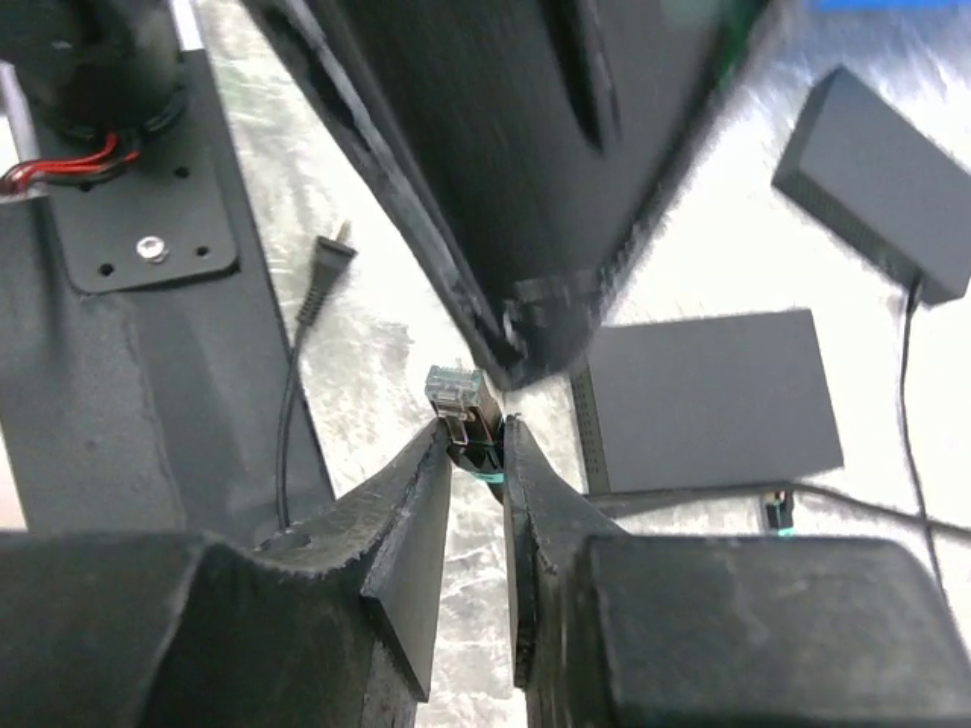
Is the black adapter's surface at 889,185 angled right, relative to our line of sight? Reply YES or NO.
YES
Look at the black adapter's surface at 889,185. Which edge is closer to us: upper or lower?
lower
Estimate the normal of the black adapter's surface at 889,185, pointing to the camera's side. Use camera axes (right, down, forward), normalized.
(0.28, -0.15, -0.95)
